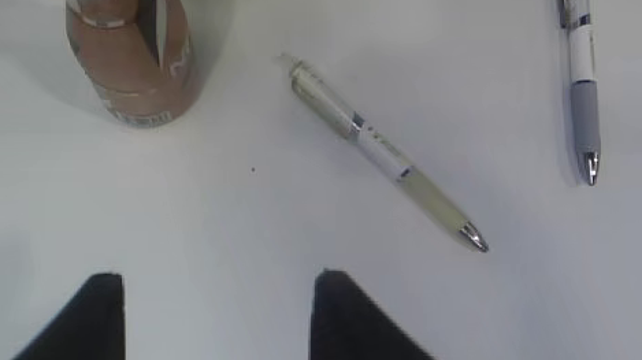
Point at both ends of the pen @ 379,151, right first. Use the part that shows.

488,251 and 280,59

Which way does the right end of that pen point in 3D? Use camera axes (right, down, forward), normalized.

x=0.70, y=0.70, z=-0.15

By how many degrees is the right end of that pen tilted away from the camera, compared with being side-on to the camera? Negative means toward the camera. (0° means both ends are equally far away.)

-7

